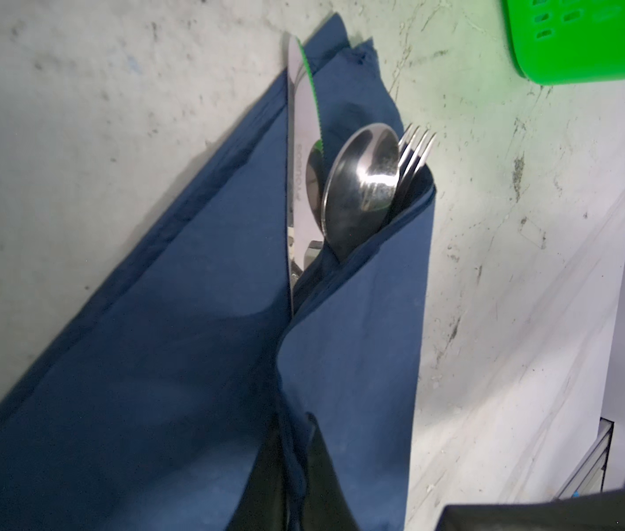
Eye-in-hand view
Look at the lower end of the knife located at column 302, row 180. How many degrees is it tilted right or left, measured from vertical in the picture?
1° left

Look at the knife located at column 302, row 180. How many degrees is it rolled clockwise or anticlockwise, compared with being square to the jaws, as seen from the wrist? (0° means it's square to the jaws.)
1° clockwise

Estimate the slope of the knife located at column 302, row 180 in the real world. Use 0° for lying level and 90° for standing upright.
0°

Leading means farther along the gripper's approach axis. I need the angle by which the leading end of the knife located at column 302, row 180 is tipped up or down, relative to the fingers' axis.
71° up

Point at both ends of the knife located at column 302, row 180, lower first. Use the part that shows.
column 301, row 300 and column 304, row 35

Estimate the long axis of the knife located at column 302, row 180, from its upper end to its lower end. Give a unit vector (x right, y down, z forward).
(-0.02, 0.99, 0.15)

